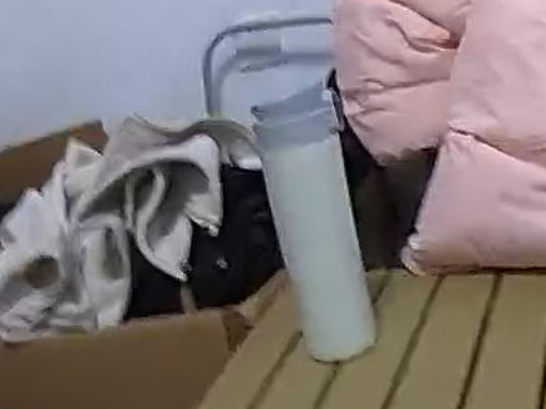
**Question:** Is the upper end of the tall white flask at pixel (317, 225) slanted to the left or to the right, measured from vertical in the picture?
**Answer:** to the left

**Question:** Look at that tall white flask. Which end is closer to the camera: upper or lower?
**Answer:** the upper end

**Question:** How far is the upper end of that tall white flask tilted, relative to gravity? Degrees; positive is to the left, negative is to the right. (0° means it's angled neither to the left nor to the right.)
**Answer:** -1

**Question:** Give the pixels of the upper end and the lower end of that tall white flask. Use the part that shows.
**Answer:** (294, 90) and (345, 359)

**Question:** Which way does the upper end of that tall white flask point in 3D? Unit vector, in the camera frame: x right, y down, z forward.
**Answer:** x=-0.22, y=-0.93, z=-0.29

